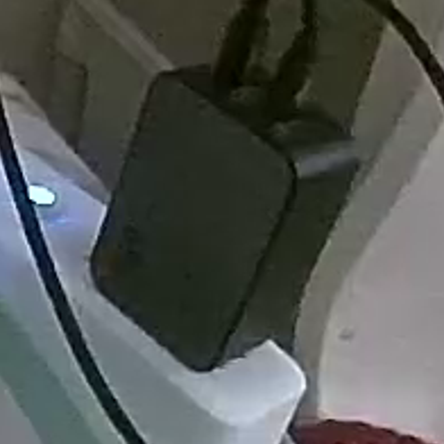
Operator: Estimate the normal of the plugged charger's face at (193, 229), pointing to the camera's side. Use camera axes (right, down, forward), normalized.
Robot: (-0.49, 0.23, -0.84)
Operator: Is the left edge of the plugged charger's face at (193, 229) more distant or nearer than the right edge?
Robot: More distant.
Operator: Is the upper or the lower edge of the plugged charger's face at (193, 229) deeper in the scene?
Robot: The lower edge.
